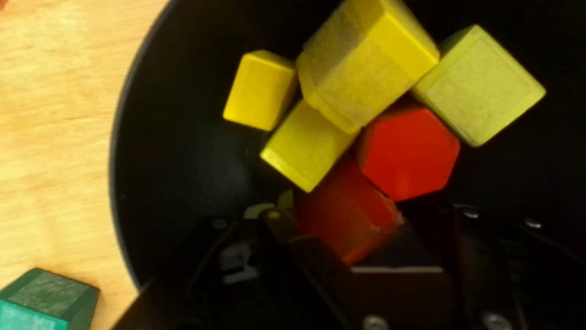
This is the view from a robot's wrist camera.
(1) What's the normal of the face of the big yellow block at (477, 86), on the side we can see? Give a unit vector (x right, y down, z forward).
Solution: [-0.11, 0.36, -0.92]
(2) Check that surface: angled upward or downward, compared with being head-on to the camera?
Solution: downward
